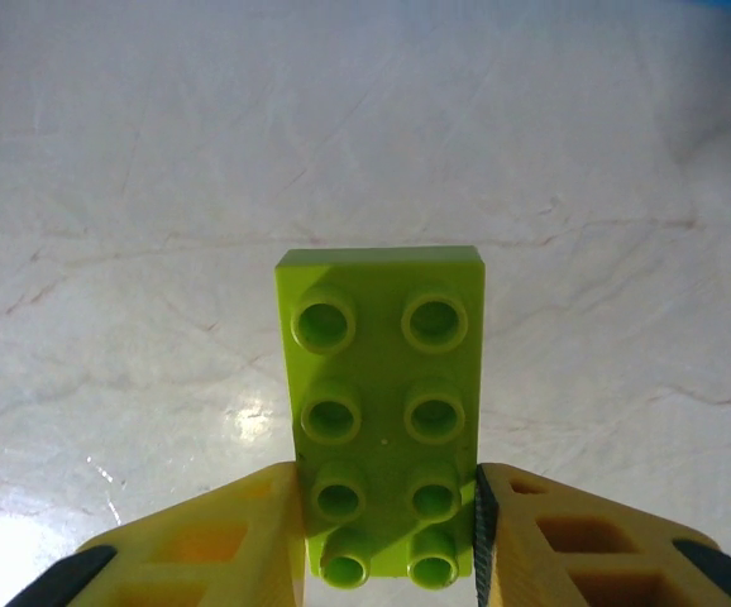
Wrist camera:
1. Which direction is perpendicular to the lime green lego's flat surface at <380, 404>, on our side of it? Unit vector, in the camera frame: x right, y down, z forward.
(-0.07, 0.32, -0.95)
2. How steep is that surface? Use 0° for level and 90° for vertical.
2°
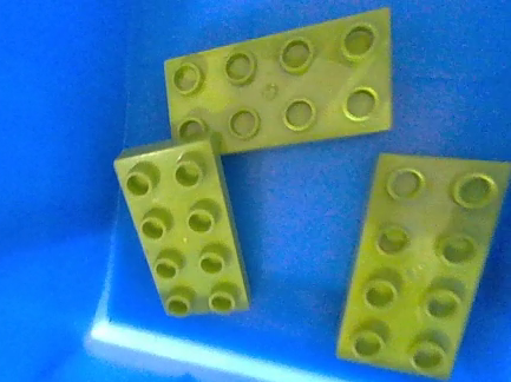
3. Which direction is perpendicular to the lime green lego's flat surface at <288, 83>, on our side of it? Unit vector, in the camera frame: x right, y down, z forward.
(-0.12, 0.10, -0.99)
